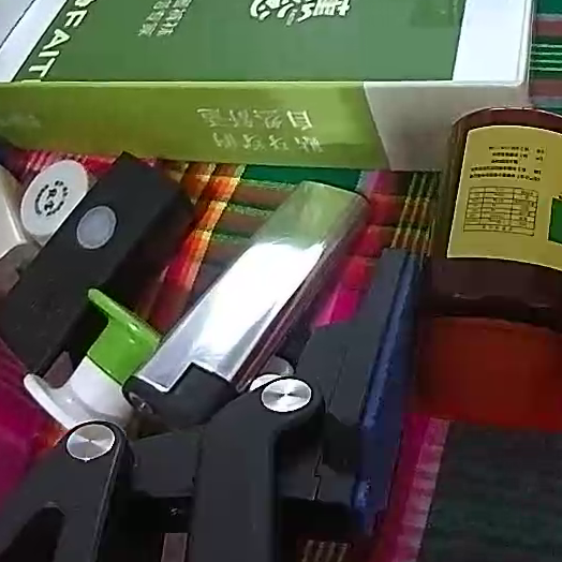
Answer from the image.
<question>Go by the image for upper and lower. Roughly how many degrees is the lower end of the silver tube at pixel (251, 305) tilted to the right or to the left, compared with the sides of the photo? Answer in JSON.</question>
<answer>{"direction": "left", "degrees": 40}</answer>
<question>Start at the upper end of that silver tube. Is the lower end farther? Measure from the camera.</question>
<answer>nope</answer>
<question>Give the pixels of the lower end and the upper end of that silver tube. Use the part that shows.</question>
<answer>(154, 424) and (351, 186)</answer>
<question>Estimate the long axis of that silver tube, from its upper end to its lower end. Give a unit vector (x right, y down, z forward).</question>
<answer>[-0.51, 0.62, -0.60]</answer>
